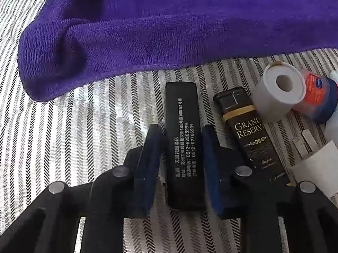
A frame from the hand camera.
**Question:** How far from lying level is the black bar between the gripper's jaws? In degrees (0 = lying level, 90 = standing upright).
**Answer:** 0°

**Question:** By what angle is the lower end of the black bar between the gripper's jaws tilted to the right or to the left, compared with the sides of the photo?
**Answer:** right by 2°

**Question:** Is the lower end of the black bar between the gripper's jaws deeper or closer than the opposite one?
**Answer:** closer

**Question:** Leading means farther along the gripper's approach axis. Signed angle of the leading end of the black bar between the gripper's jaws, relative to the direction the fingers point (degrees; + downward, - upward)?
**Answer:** -42

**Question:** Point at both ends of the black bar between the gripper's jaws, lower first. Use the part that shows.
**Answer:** <186, 212> and <181, 81>

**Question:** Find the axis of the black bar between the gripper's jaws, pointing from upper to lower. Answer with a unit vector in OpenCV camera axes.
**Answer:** (0.01, 0.94, -0.34)

